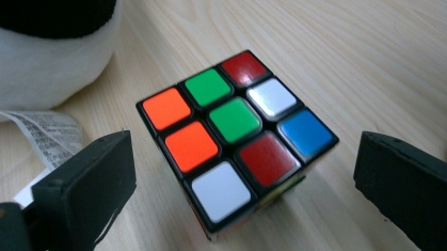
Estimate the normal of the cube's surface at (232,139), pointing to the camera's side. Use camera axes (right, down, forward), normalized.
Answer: (-0.01, -0.49, -0.87)
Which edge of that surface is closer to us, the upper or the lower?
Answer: lower
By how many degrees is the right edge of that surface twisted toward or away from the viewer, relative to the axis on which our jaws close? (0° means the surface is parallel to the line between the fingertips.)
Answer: toward by 1 degree
